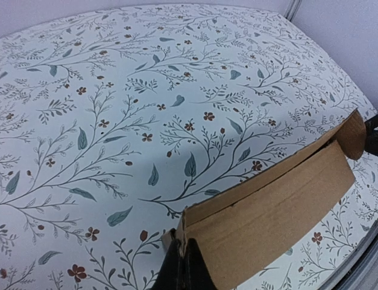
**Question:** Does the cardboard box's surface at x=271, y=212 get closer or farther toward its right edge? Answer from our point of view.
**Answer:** Farther

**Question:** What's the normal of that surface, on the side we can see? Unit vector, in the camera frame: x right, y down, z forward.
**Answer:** (0.22, -0.38, -0.90)

